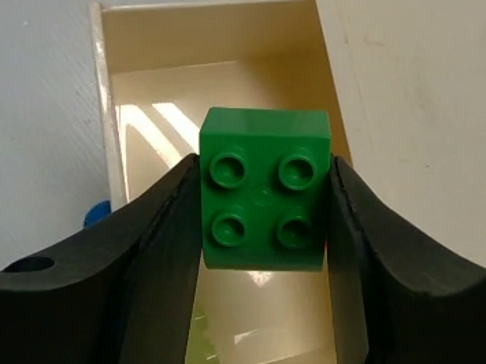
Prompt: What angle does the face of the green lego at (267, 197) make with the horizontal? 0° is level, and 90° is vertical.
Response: 31 degrees

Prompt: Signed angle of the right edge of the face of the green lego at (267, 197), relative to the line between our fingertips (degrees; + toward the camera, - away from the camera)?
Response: 1

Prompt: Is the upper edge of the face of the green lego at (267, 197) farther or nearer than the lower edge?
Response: nearer

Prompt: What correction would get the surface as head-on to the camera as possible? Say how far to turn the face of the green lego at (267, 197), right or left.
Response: turn it 3 degrees right

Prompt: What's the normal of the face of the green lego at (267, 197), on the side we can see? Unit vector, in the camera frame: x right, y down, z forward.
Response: x=-0.10, y=0.34, z=-0.94

